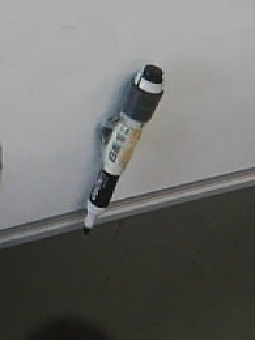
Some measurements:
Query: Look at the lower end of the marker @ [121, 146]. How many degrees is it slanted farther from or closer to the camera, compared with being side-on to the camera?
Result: 35° farther
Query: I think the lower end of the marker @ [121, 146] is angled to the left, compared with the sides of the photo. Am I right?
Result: yes
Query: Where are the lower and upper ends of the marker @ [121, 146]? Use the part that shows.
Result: [85, 233] and [154, 65]
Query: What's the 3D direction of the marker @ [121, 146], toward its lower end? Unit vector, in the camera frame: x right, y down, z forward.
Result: (-0.33, 0.75, 0.58)
